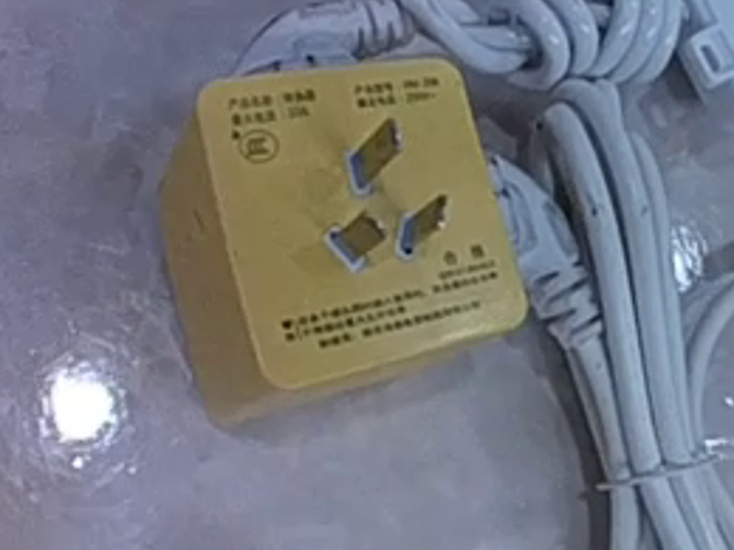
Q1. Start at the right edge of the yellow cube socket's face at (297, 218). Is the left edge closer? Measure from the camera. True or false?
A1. True.

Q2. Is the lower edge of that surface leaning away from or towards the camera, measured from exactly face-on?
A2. Towards.

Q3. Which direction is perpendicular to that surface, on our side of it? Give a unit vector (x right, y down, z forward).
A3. x=0.32, y=-0.23, z=-0.92

